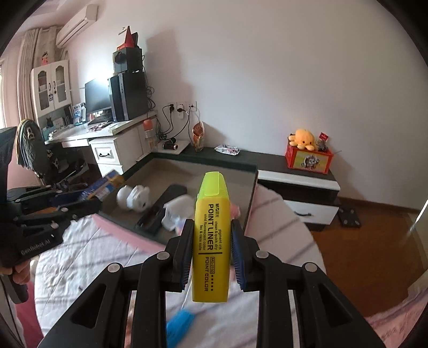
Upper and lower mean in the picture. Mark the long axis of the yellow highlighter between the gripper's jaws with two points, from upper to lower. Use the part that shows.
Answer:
(213, 171) and (209, 302)
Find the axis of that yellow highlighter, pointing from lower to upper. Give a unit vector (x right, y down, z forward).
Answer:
x=0.02, y=-0.72, z=0.70
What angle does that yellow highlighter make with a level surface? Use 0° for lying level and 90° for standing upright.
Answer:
14°
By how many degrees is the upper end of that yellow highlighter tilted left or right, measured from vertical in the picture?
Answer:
right by 2°
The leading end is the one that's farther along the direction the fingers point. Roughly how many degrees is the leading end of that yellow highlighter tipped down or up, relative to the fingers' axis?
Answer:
up by 34°
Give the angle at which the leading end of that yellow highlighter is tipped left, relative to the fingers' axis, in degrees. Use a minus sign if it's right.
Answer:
-2
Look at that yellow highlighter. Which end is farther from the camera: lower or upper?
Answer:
upper
